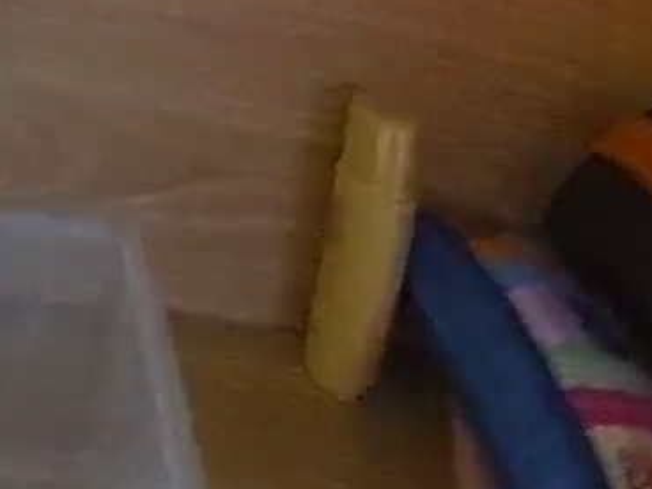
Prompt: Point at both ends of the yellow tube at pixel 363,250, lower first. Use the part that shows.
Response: 330,397 and 387,102

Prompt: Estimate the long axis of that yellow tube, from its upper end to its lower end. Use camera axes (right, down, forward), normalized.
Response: x=-0.21, y=0.91, z=0.35

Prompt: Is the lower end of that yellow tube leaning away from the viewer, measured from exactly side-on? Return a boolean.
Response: True

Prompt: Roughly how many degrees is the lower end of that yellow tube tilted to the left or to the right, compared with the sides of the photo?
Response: Left by 11 deg

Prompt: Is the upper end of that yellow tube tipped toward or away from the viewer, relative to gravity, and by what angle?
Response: Toward by 1 deg

